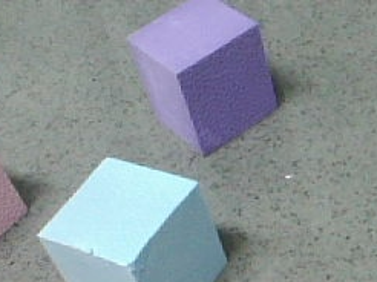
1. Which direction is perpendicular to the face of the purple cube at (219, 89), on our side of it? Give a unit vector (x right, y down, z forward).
x=0.53, y=0.39, z=-0.75
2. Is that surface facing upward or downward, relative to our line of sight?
Down
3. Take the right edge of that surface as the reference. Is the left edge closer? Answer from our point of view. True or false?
True
